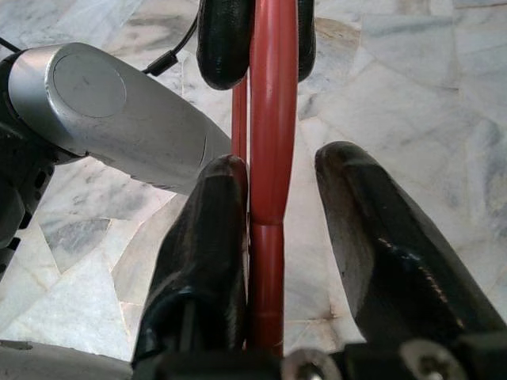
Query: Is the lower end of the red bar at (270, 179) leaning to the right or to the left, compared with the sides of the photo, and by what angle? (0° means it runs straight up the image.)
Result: left by 2°
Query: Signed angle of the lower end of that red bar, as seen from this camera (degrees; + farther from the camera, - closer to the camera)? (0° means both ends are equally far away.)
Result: 8
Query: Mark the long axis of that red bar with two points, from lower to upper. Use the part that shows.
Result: (265, 353) and (276, 0)
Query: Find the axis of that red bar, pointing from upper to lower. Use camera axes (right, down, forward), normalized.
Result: (-0.02, 0.99, 0.14)
